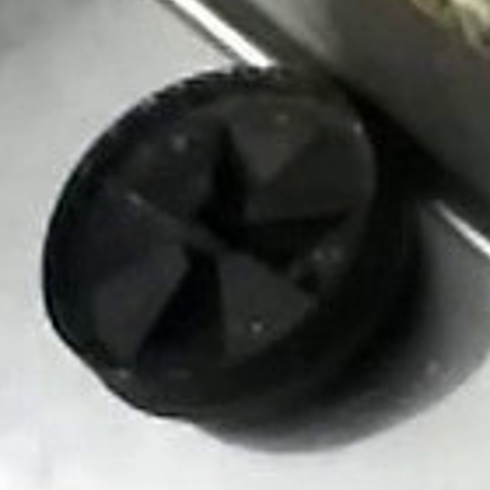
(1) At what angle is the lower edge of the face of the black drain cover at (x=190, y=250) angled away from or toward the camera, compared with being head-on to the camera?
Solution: Toward by 30°
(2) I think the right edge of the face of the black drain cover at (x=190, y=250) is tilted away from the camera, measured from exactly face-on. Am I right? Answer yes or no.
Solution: No
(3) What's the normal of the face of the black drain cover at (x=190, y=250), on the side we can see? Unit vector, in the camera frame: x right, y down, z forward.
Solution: (-0.40, -0.46, -0.80)
